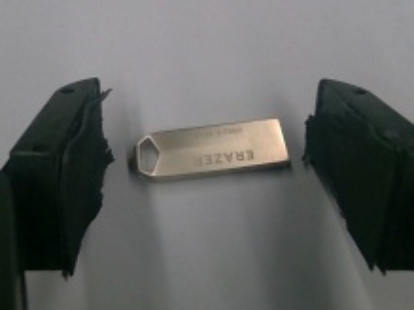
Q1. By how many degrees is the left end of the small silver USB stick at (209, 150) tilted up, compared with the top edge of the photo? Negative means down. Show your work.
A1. Ends: left (134, 158); right (286, 141)
Result: -6

